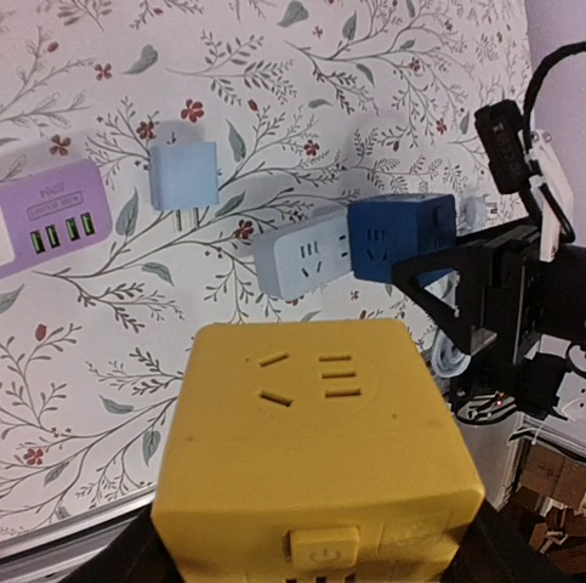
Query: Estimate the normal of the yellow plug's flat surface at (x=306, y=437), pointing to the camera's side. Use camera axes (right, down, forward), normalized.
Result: [-0.03, -0.88, -0.47]
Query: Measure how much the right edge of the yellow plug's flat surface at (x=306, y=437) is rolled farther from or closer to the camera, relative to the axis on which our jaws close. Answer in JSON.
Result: {"direction": "none", "degrees": 0}
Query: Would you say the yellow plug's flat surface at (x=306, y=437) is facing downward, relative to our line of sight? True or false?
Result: false
